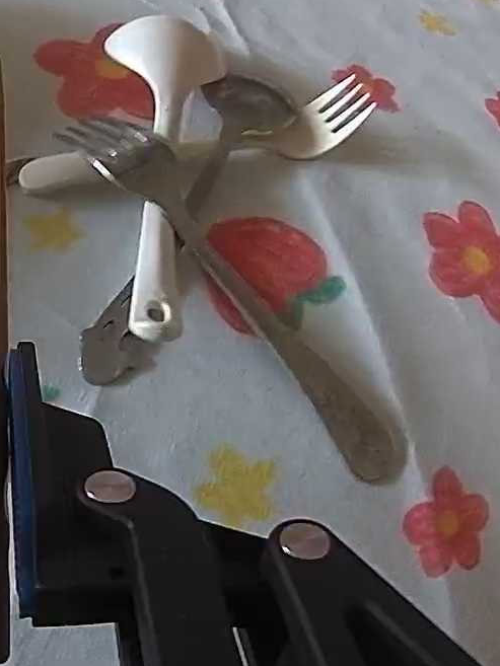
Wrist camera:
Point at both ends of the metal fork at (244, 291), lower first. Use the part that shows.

(389, 481) and (86, 107)

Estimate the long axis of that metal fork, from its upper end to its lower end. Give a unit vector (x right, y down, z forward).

[0.63, 0.77, -0.08]

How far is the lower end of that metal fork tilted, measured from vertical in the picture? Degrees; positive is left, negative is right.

-39

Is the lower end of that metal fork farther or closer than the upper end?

Closer

